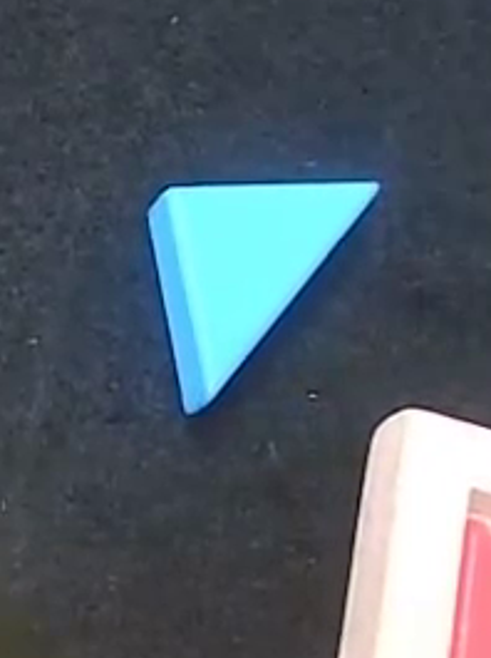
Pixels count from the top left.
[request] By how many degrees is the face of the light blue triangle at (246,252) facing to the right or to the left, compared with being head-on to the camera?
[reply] Right by 23 degrees.
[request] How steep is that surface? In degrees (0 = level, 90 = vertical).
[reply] 4 degrees.
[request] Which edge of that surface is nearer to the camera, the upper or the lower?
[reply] Lower.
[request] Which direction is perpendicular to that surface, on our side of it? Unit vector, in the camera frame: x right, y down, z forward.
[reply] (0.36, -0.38, -0.85)
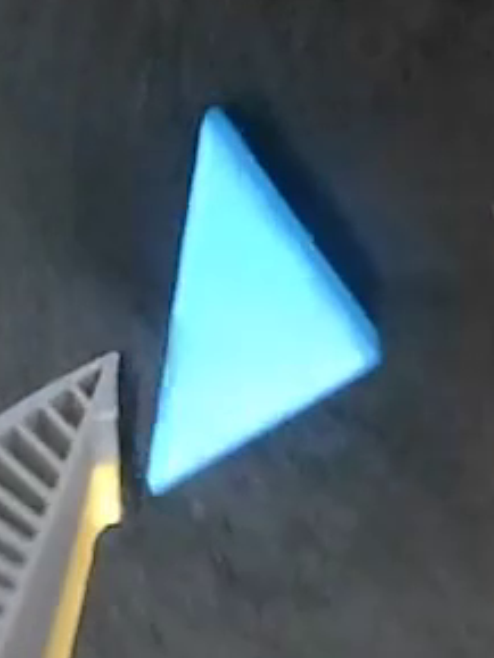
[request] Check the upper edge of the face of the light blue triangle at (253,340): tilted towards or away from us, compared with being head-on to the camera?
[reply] Towards.
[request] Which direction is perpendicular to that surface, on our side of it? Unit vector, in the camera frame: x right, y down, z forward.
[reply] (-0.08, 0.37, -0.92)
